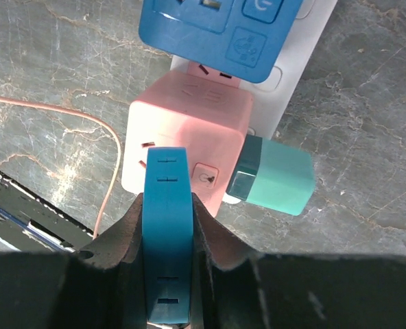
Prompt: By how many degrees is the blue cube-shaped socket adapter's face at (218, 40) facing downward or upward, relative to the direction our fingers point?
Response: 20° upward

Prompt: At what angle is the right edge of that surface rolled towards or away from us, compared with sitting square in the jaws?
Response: 17° towards us

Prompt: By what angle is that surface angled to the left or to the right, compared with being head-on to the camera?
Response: 9° to the left

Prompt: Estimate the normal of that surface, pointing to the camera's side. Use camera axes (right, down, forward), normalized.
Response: [-0.21, 0.49, -0.84]

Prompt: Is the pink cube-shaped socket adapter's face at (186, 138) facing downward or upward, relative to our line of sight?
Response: Downward

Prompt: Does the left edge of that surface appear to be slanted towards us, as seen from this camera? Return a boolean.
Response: False

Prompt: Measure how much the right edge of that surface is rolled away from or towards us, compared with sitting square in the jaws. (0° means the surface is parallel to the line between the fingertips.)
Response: 17° towards us

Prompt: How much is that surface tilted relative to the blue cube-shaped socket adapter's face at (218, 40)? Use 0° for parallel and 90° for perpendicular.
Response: 2°

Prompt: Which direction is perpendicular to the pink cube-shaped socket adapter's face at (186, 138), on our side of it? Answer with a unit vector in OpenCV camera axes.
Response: [-0.20, 0.47, -0.86]

